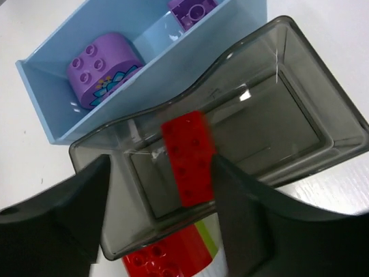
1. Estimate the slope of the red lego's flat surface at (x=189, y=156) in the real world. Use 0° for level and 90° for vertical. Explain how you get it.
Normal (right, down, forward): x=-0.22, y=-0.20, z=-0.96
Up: x=-0.30, y=-0.08, z=-0.95
Result: 8°
